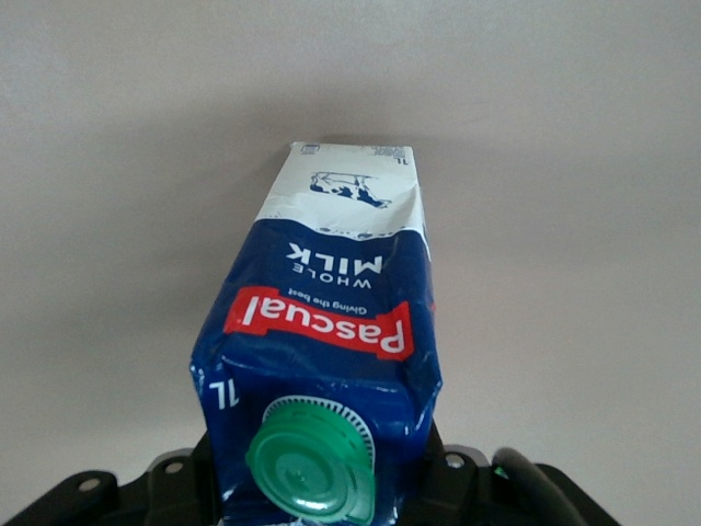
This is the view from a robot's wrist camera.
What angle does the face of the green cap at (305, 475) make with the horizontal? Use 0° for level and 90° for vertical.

9°

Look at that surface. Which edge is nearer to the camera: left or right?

right

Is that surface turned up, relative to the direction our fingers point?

no

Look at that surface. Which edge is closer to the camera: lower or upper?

upper

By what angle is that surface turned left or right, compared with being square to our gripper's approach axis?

9° left

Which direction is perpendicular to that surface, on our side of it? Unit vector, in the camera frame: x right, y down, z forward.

[-0.14, 0.39, -0.91]

